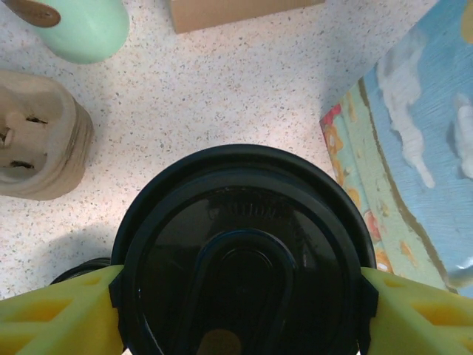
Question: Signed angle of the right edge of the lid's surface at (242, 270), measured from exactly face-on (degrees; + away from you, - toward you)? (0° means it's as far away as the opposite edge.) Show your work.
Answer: Normal (right, down, forward): [0.01, 0.01, -1.00]
Result: 2

